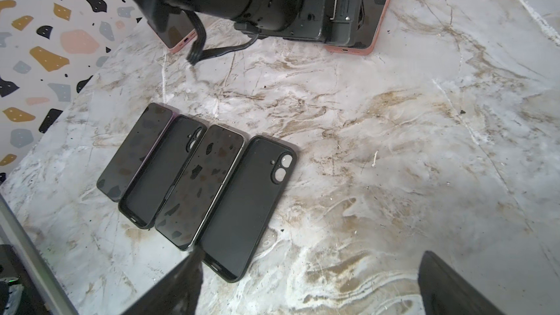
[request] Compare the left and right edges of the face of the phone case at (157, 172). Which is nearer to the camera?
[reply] the right edge
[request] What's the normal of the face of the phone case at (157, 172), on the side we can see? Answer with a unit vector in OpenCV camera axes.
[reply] (-0.40, -0.31, -0.86)
